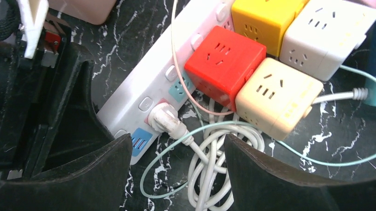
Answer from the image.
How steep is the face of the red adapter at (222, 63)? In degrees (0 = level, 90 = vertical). 13 degrees.
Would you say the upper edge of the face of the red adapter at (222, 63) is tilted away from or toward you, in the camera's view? Away.
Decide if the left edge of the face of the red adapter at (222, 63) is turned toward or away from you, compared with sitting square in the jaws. Away.
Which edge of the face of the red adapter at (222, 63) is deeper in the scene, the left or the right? Left.
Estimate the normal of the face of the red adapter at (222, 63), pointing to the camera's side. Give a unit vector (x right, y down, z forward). x=-0.28, y=-0.32, z=-0.90
